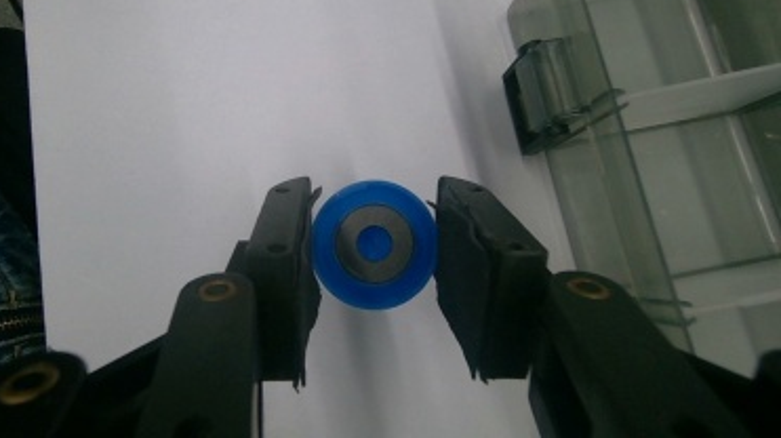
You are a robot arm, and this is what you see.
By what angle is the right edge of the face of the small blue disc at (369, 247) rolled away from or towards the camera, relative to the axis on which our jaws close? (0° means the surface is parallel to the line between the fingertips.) Towards the camera by 1°
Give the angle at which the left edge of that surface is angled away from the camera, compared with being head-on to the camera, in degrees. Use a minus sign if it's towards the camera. -3
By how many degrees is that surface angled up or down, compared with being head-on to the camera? Down by 9°
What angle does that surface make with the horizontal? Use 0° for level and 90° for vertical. 11°
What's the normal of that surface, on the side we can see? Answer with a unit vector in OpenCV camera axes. (0.10, 0.09, -0.99)
